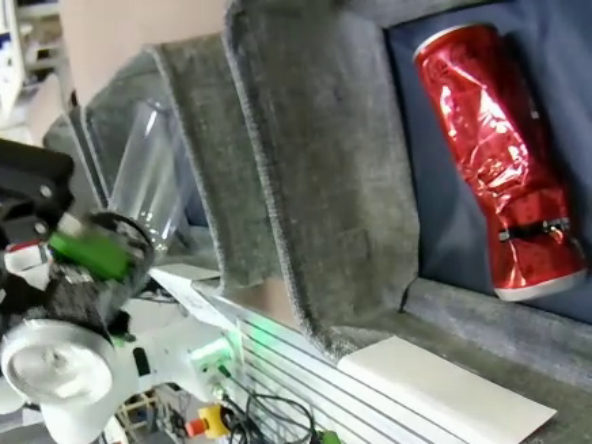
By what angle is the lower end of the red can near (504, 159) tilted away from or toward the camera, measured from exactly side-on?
Toward by 4°.
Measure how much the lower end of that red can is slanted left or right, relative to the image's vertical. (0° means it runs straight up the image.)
Right by 20°.
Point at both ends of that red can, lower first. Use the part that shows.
(544, 295) and (446, 29)
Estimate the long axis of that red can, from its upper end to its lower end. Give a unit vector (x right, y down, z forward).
(0.33, 0.94, -0.08)
